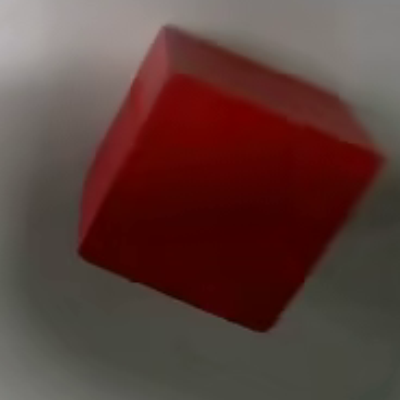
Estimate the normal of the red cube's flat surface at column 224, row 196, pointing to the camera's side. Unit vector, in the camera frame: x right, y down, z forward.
[0.05, 0.33, -0.94]
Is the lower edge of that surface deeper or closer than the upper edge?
deeper
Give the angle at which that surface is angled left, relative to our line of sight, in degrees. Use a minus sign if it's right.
-5
